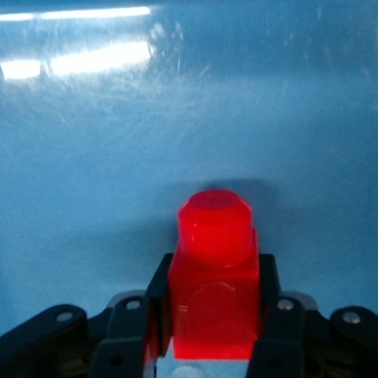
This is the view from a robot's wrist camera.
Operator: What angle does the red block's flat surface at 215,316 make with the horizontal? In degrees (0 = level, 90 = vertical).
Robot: 8°.
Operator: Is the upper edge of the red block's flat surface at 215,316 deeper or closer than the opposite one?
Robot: Closer.
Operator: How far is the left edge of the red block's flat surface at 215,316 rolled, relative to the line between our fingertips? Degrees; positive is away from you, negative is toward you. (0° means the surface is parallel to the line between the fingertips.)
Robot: 0
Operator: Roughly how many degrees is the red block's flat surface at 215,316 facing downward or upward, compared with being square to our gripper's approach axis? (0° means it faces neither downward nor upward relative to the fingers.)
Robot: 3° down.
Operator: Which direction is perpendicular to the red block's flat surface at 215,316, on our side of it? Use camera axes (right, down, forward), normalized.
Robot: x=-0.13, y=0.24, z=-0.96
